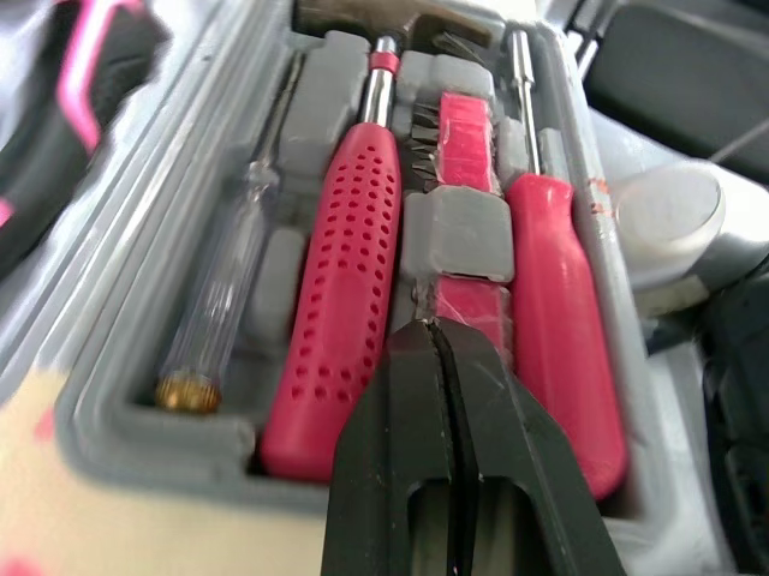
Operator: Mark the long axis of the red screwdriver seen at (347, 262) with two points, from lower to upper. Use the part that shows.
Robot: (304, 480) and (392, 38)
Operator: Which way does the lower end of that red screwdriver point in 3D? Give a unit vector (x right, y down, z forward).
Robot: [-0.12, 0.83, -0.54]
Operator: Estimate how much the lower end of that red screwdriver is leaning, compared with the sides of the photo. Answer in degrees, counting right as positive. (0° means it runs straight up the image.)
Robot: -11
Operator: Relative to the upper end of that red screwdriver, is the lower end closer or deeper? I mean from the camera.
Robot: closer
